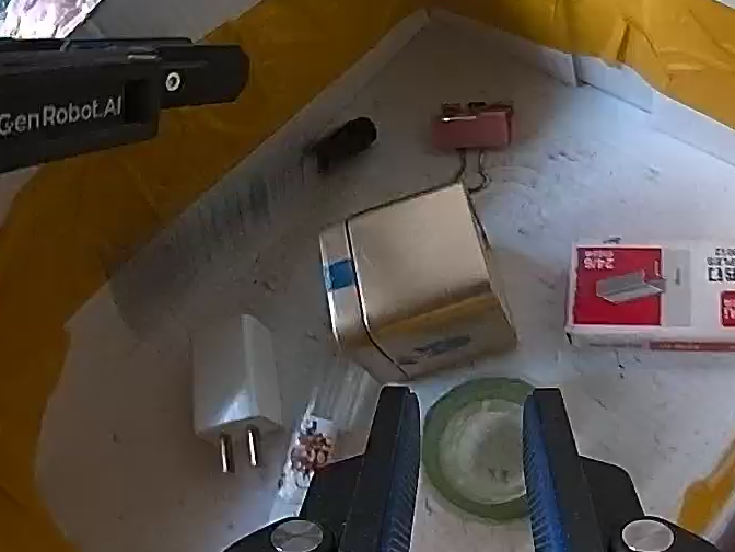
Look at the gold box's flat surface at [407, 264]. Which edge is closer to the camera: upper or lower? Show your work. Normal (right, down, forward): [-0.33, -0.38, -0.87]
Result: Lower
